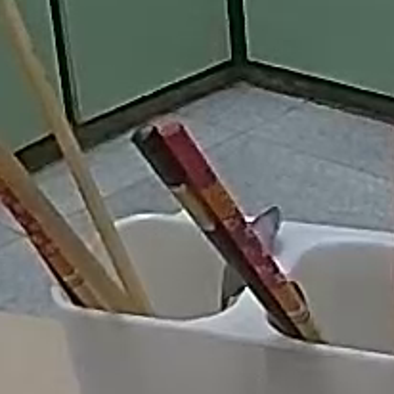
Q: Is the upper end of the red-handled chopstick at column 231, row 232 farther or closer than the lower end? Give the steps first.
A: Ends: upper column 148, row 121; lower column 315, row 343
Axis, lower to upper (right, down, forward): x=-0.47, y=-0.62, z=-0.62
Result: closer
